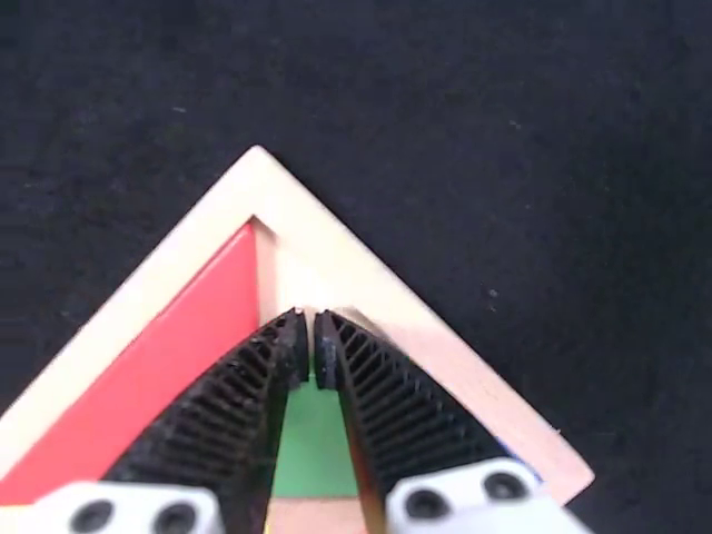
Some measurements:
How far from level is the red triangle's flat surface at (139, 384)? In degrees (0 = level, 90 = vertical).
2 degrees
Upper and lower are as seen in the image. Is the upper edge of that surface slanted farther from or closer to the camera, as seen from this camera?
closer
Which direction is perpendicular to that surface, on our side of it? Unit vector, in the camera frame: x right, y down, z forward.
[0.12, 0.28, -0.95]
